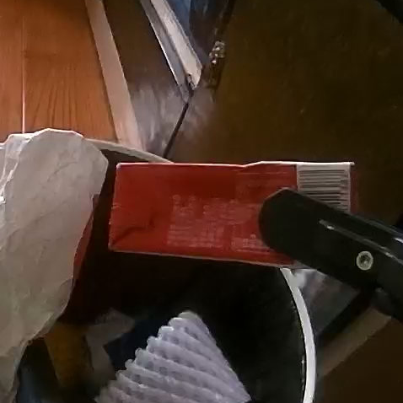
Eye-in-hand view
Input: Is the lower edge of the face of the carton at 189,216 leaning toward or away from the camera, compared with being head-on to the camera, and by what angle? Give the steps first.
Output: Normal (right, down, forward): x=-0.24, y=-0.21, z=-0.95
Result: Toward by 11 degrees
